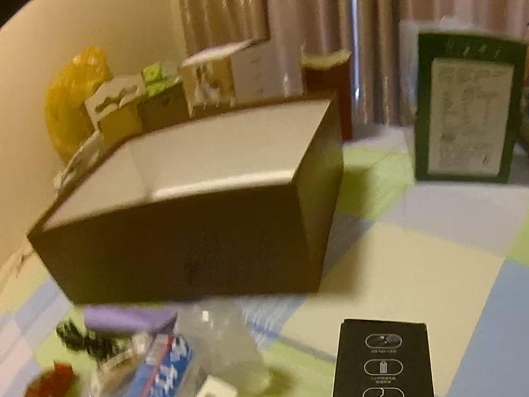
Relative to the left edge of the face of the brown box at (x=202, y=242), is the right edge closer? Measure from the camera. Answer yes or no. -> Yes.
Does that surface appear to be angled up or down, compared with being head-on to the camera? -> Down.
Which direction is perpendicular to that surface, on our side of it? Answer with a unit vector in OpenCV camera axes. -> (-0.25, 0.53, -0.81)
